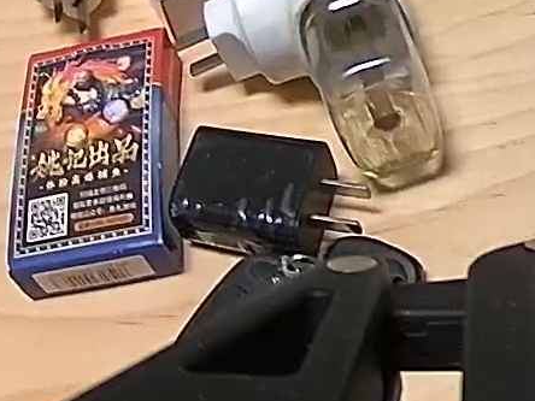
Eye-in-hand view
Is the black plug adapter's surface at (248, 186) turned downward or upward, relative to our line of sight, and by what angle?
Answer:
35° upward
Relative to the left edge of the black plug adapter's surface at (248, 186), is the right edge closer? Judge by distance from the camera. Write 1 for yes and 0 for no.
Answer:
1
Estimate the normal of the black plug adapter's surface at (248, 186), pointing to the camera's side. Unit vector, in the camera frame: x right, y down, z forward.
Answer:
[-0.26, -0.54, -0.80]
